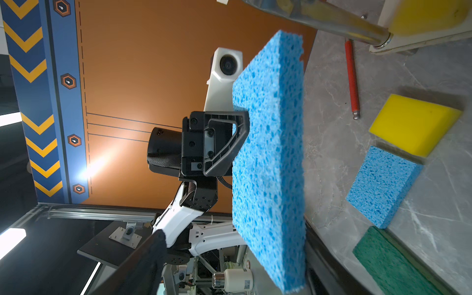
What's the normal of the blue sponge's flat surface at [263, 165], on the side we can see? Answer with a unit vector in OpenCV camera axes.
[-0.94, -0.02, -0.34]
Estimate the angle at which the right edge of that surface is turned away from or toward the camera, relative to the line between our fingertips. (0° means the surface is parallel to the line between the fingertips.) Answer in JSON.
{"direction": "toward", "degrees": 72}
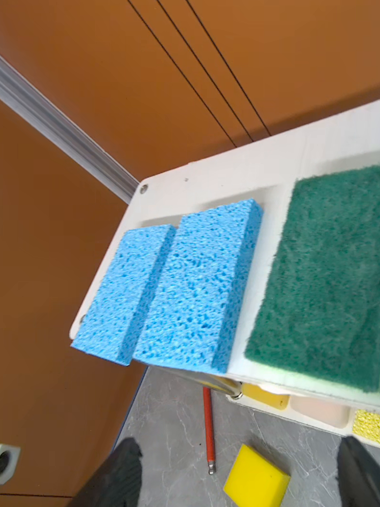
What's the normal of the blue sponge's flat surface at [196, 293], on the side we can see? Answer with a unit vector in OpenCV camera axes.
[-0.65, -0.51, -0.56]
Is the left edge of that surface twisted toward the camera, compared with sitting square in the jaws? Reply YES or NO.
NO
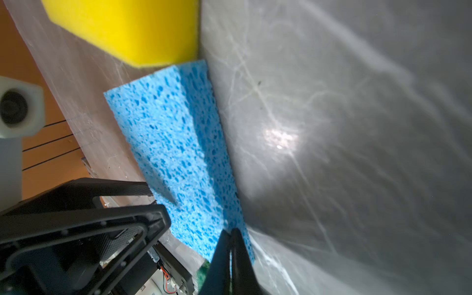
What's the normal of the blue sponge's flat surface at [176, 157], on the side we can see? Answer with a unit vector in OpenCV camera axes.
[-0.54, 0.46, -0.71]
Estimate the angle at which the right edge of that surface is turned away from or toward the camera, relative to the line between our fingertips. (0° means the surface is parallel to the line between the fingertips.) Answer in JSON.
{"direction": "toward", "degrees": 35}
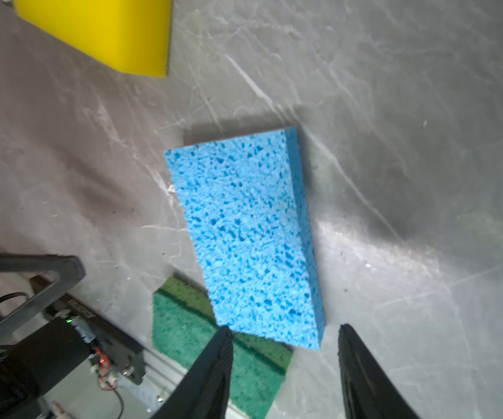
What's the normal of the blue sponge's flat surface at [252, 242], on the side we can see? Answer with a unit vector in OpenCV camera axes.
[-0.49, 0.36, -0.79]
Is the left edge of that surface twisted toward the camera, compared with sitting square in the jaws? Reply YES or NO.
NO
